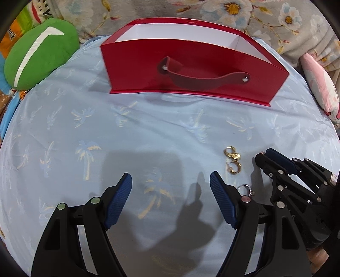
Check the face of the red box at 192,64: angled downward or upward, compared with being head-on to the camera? Down
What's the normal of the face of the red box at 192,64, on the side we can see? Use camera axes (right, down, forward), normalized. x=-0.01, y=0.87, z=-0.49
